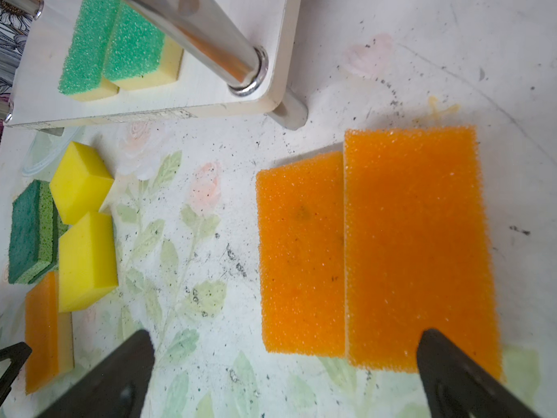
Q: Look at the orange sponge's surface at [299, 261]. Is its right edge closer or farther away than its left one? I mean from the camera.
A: closer
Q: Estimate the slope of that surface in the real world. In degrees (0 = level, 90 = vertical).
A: 0 degrees
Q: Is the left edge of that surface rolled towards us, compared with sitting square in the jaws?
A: no
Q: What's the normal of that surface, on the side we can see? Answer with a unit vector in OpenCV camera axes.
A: [-0.52, -0.14, -0.85]
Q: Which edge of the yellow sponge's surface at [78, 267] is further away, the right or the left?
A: left
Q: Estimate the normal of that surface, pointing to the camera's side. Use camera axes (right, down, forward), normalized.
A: [-0.52, -0.12, -0.85]
